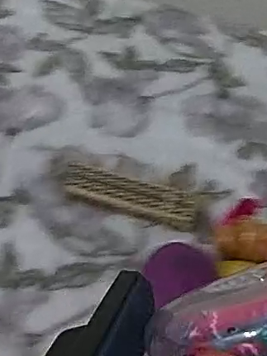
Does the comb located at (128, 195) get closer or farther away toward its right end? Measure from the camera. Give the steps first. Ends: right (199, 214); left (59, 175)
Axis, left to right (right, down, forward): x=0.96, y=0.25, z=-0.14
Result: closer
